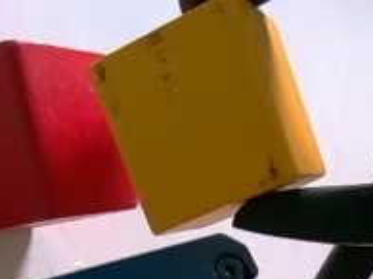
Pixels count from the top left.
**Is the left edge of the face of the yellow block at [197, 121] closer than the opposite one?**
No

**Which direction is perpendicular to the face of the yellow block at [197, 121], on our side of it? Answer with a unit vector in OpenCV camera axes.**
[-0.36, -0.02, -0.93]

